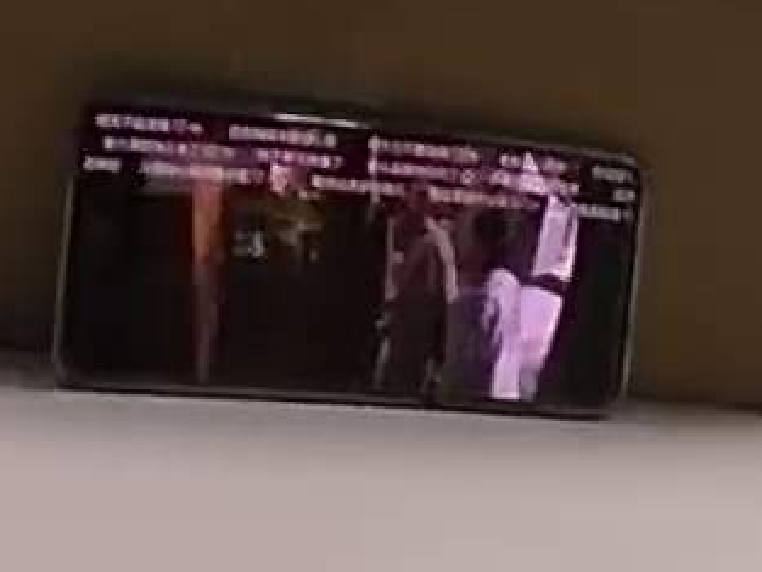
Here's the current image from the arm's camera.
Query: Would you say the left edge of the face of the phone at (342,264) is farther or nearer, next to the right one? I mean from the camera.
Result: Nearer
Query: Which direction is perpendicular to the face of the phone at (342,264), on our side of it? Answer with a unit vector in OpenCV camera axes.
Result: (0.27, 0.02, -0.96)
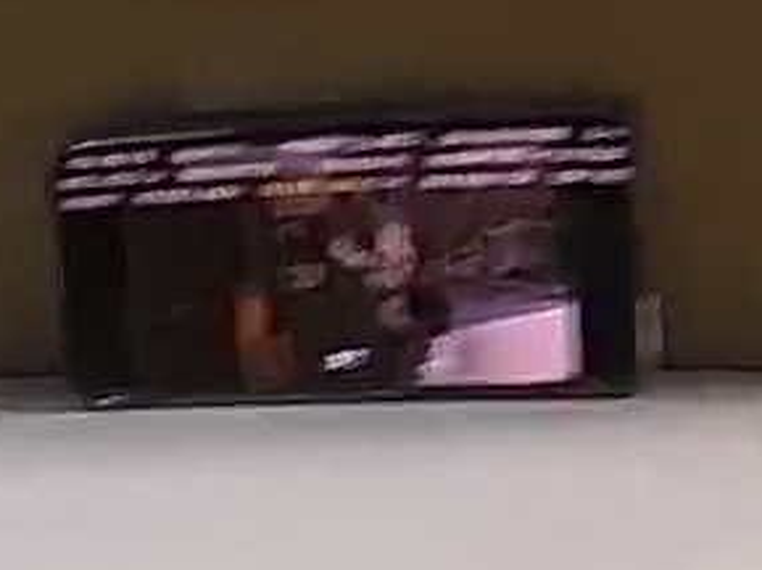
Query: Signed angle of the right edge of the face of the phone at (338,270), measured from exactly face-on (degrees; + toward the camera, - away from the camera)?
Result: 12
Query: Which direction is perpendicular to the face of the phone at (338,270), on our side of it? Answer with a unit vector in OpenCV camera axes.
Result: (-0.18, 0.01, -0.98)
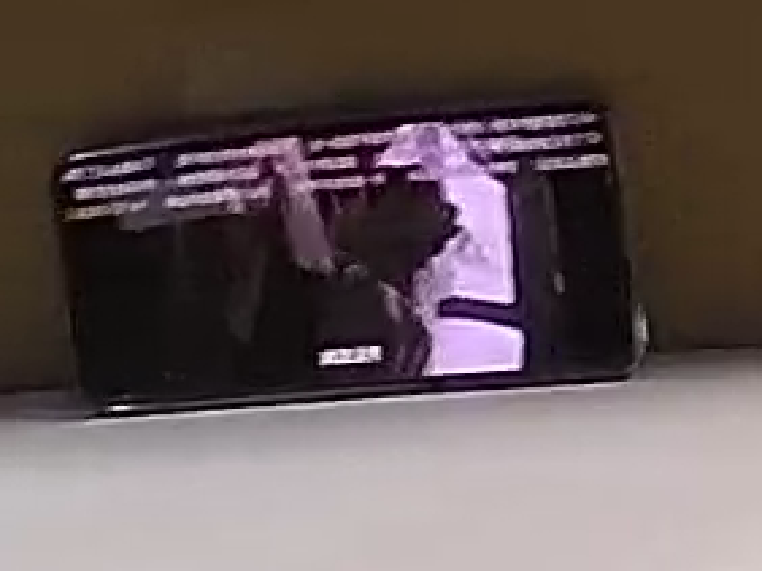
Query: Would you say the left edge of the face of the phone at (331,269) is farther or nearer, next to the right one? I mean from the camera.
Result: Farther
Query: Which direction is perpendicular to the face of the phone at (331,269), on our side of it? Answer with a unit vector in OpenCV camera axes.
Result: (-0.16, 0.00, -0.99)
